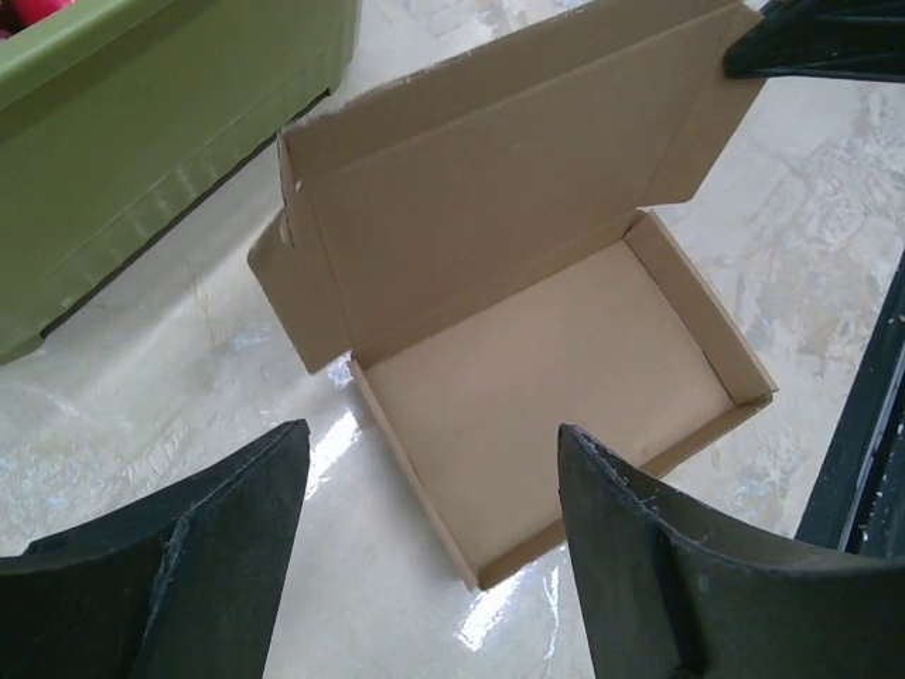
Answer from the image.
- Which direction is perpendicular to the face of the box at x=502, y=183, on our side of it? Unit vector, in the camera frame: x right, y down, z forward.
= [0.49, 0.79, -0.36]
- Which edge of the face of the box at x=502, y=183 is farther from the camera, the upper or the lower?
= lower
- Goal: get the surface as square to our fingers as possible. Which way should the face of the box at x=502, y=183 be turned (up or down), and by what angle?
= turn it up by 18 degrees
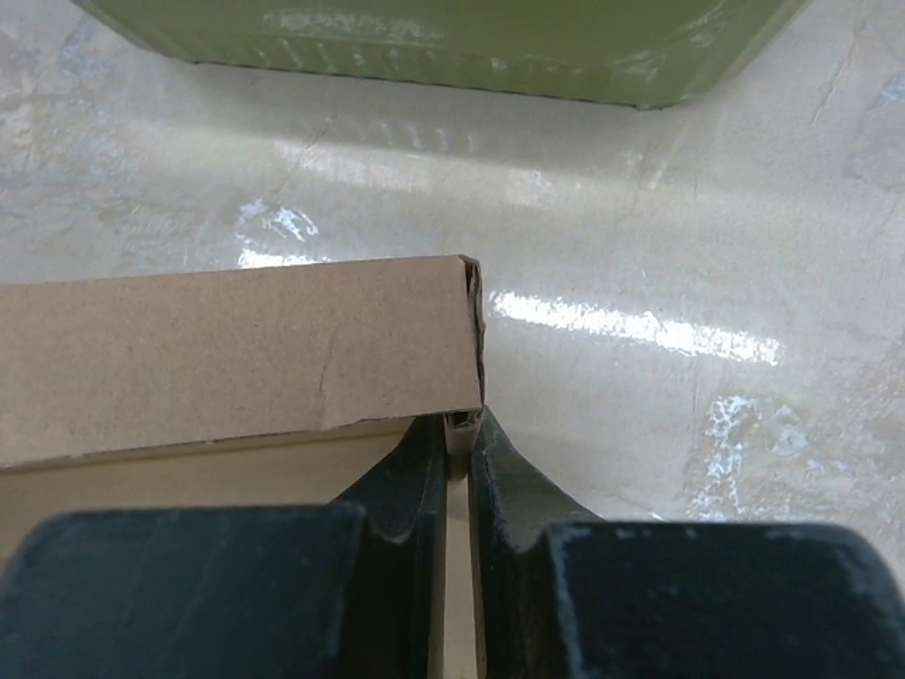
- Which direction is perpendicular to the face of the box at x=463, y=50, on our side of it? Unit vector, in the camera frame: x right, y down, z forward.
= [-0.14, 0.99, 0.09]
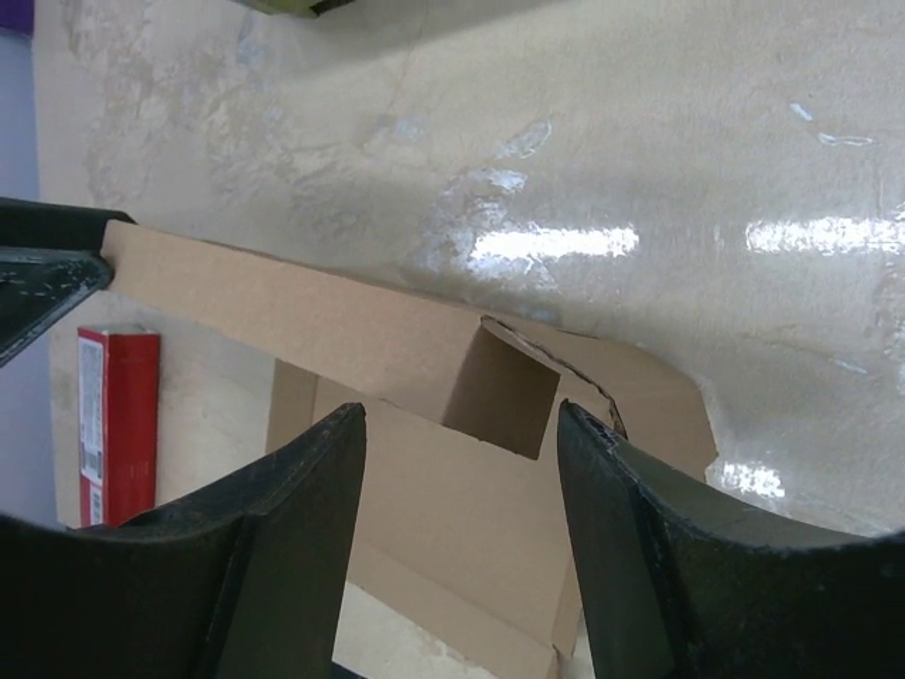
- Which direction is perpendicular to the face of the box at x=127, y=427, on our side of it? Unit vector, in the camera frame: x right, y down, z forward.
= [0.79, 0.18, -0.59]
